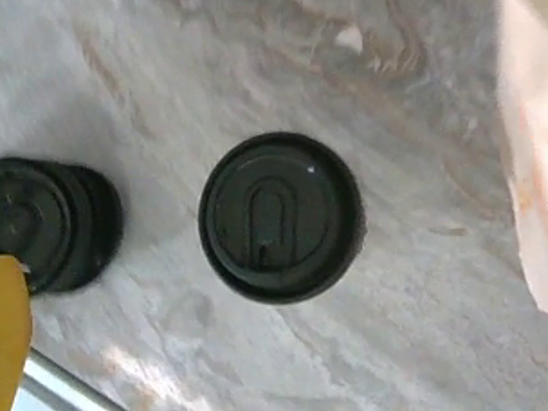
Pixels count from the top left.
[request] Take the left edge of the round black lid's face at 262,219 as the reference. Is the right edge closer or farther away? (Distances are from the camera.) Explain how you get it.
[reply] Normal (right, down, forward): (-0.28, -0.13, -0.95)
Result: Closer
